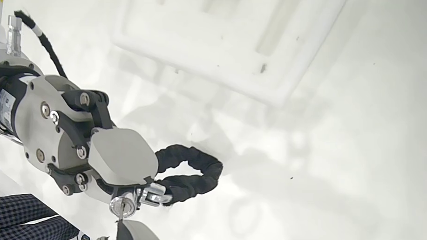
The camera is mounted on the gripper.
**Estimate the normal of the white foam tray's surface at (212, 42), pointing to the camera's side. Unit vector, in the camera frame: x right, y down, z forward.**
x=-0.18, y=-0.13, z=-0.98

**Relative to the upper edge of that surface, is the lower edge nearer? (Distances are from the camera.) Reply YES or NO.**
YES

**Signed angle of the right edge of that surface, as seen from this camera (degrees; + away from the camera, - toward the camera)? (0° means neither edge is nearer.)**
-13

